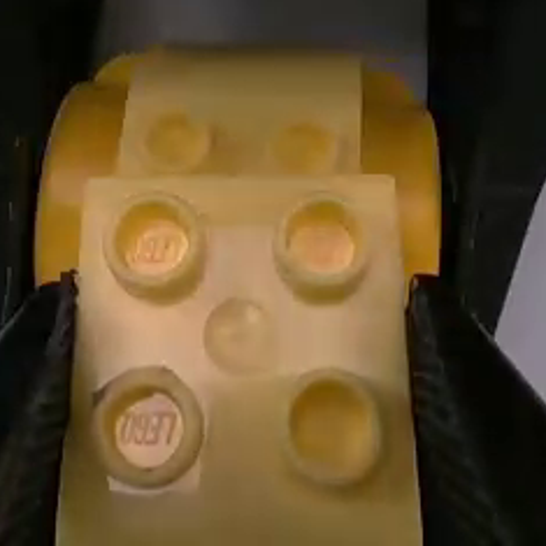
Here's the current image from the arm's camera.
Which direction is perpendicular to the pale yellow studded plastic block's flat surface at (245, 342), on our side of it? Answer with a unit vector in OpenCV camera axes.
[0.01, -0.27, -0.96]

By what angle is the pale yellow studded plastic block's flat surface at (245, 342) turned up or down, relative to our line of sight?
Up by 12 degrees

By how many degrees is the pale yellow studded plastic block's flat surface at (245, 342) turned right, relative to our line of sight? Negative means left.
-1

